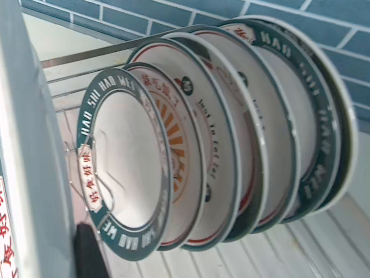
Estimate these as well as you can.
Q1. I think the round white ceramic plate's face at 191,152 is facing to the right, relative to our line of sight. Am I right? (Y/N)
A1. N

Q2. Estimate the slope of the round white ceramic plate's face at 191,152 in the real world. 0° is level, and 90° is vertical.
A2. 59°

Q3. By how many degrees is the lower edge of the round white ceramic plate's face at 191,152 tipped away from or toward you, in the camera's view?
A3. Away by 4°

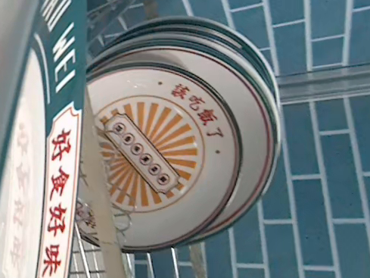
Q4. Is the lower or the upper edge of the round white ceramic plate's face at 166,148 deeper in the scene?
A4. Lower

